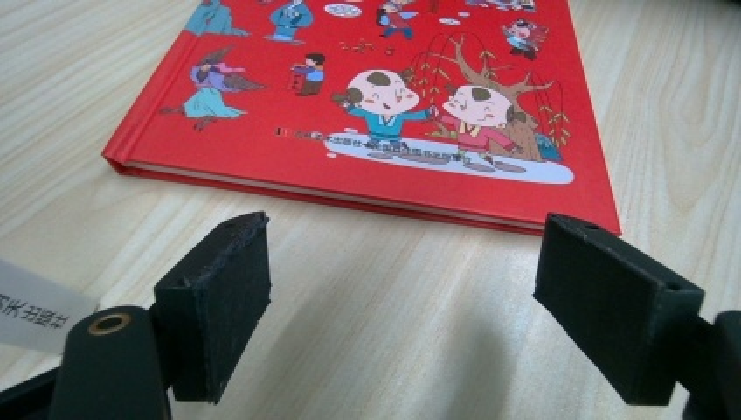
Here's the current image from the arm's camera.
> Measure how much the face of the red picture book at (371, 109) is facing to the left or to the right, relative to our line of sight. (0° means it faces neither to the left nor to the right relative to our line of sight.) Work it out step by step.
Normal (right, down, forward): (0.06, -0.51, -0.86)
Result: Right by 5°.
